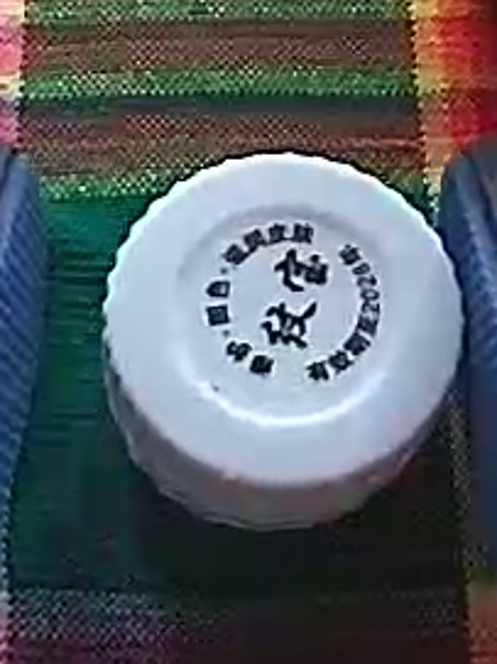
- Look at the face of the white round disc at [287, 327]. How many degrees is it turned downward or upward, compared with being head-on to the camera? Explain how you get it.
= Normal (right, down, forward): (-0.01, -0.23, -0.97)
Result: up by 13°
